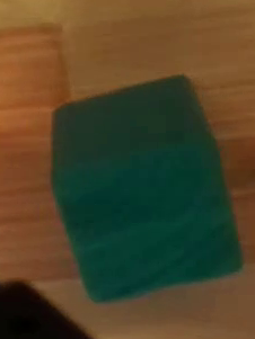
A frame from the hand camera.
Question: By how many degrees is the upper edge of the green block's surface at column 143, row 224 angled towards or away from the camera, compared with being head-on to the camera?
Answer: towards by 20 deg

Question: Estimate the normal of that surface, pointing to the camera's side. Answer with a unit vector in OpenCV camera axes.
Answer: x=0.05, y=0.29, z=-0.96

